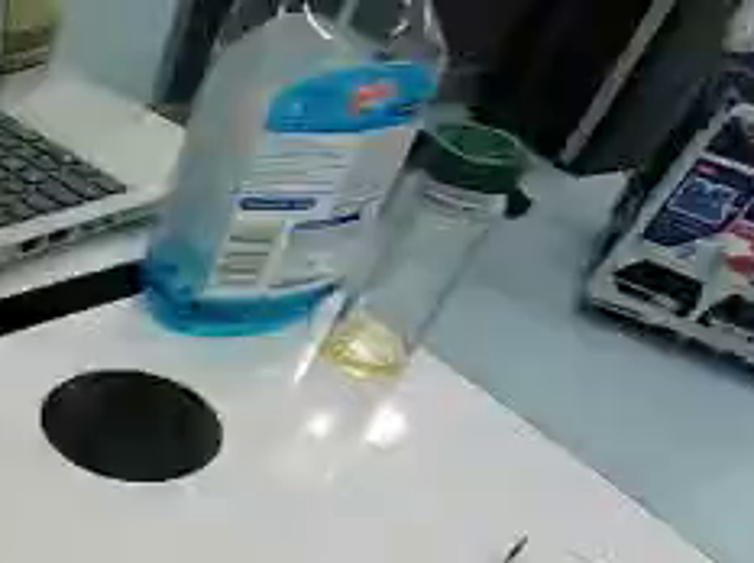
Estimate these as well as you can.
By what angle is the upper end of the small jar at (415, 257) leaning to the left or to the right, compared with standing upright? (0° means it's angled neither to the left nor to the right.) 3 degrees left
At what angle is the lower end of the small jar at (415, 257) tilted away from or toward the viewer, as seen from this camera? 27 degrees away
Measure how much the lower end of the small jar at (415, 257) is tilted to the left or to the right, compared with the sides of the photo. 28 degrees left
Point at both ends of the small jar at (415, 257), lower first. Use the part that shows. (352, 373) and (484, 126)
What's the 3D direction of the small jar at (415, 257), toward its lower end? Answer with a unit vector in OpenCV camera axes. (-0.32, 0.82, 0.47)
